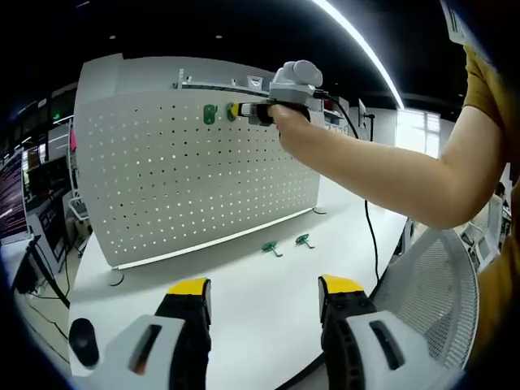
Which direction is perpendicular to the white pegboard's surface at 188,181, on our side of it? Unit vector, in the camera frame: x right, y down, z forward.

[0.59, 0.28, -0.76]

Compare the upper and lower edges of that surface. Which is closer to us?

The upper edge.

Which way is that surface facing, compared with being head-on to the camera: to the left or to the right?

To the right.

